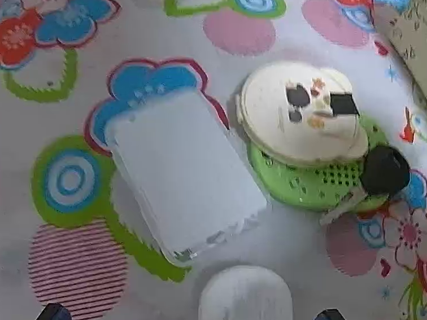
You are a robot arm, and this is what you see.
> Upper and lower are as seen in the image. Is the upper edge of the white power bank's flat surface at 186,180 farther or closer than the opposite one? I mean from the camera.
farther
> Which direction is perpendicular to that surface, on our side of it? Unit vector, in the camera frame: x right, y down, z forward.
(0.08, -0.44, -0.90)
